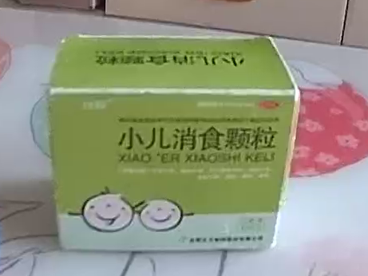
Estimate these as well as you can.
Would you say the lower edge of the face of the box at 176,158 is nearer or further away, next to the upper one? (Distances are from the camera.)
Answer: Further away.
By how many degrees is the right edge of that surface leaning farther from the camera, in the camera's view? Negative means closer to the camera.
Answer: 4
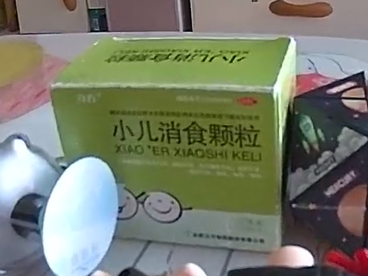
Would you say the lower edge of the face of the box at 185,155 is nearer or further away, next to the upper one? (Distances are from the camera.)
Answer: Further away.
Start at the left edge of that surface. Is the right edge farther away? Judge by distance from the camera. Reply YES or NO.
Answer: NO
